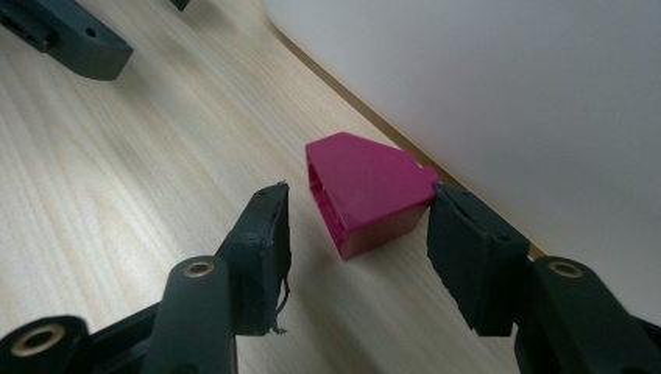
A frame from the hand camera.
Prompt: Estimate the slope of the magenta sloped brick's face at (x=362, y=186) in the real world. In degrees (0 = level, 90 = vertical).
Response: 4 degrees.

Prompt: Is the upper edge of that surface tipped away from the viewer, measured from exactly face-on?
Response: Yes.

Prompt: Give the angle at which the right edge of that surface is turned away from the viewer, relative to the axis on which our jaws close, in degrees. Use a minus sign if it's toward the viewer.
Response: 3

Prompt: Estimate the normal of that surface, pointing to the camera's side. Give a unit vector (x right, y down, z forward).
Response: [0.06, -0.49, -0.87]

